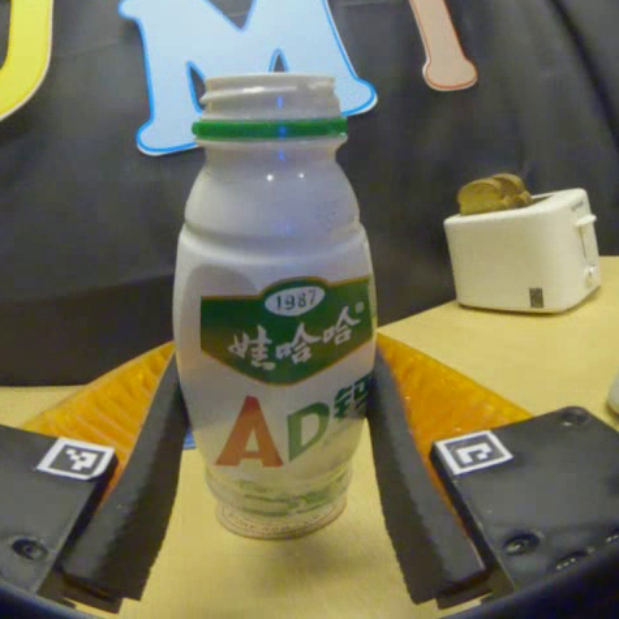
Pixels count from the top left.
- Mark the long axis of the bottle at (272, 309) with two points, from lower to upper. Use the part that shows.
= (269, 537) and (273, 73)
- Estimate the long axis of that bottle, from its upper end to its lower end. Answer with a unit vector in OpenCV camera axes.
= x=-0.02, y=0.91, z=0.41
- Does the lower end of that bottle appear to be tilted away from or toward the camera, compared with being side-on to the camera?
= Away.
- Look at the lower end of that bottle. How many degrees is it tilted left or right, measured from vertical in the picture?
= 1 degree left.
